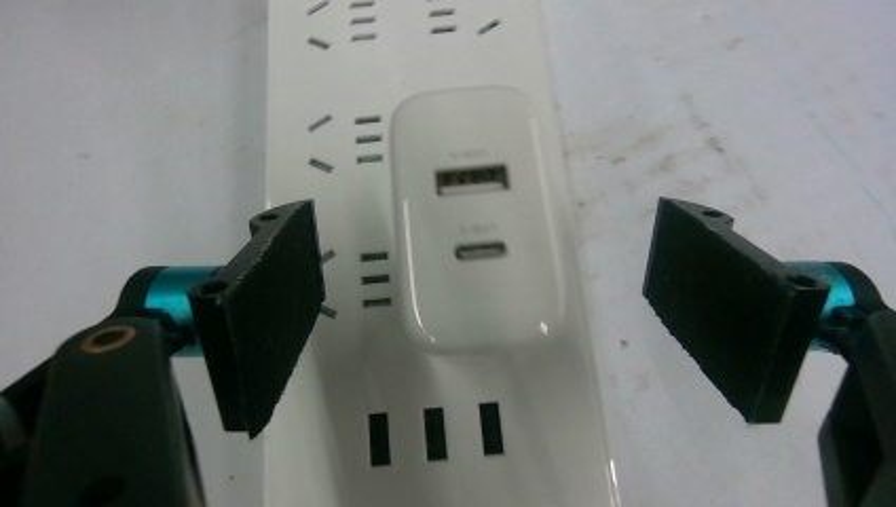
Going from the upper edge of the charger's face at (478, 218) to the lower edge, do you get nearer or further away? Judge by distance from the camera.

Nearer.

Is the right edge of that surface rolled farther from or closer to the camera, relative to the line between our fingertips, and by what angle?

Closer by 2°.

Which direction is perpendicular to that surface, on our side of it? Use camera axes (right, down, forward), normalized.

x=-0.03, y=-0.25, z=-0.97

